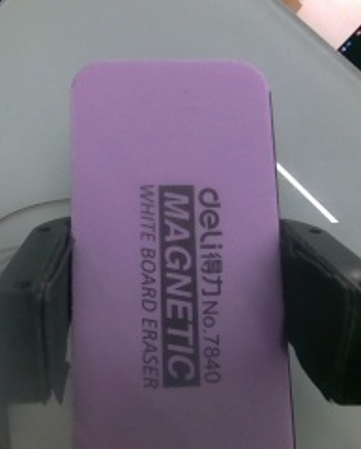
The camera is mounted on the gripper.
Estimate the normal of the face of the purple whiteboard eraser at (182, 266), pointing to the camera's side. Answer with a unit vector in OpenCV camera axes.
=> (0.10, -0.10, -0.99)
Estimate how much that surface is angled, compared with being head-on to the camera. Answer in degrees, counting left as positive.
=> -6
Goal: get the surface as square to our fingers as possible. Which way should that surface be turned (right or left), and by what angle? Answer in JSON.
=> {"turn": "right", "degrees": 1}
